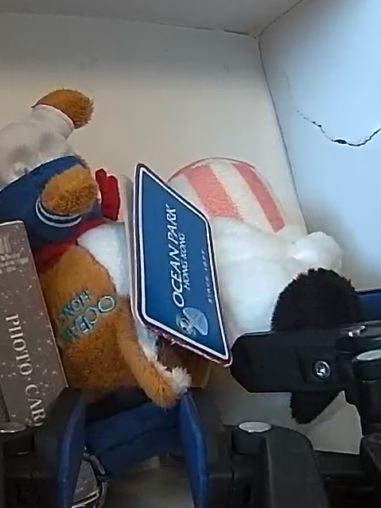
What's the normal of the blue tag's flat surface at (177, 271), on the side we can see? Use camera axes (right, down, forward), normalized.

(0.76, -0.45, -0.47)

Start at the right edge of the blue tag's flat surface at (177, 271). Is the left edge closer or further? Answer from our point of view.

Closer.

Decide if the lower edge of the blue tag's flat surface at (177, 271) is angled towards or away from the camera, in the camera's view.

Towards.

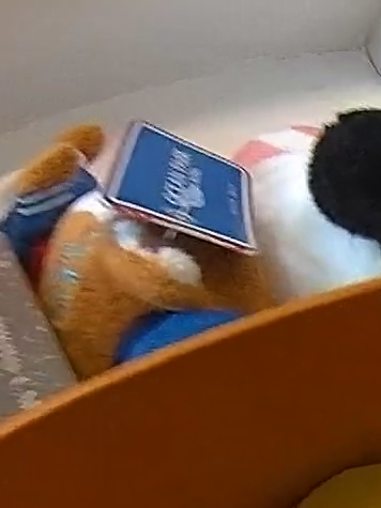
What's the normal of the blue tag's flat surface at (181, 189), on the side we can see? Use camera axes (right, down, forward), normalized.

(0.43, -0.82, -0.37)

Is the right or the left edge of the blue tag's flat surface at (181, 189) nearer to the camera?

Left.

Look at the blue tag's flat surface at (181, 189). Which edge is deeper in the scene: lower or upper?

Upper.

